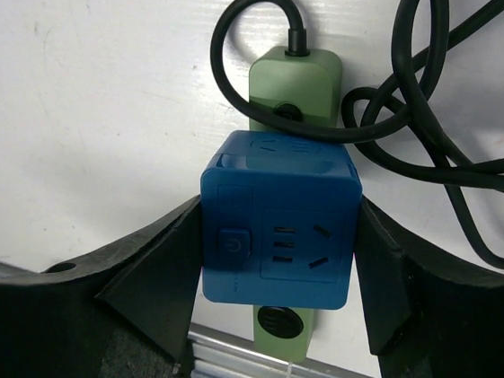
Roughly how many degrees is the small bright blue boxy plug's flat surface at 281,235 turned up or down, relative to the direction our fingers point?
up by 34°
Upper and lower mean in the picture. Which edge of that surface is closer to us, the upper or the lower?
upper
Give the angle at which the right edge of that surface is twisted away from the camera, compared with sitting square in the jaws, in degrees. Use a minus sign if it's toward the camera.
0
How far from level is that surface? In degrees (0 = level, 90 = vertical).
19°
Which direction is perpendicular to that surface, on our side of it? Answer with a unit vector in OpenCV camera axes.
[-0.12, 0.35, -0.93]
